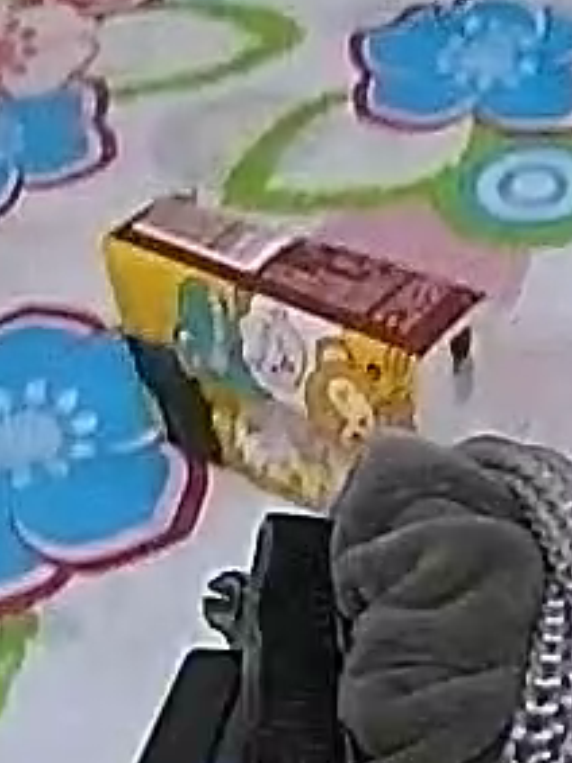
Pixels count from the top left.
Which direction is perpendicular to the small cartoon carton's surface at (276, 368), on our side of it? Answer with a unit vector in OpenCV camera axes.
x=-0.64, y=0.55, z=-0.53

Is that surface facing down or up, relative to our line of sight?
down

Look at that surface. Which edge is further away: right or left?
the left edge

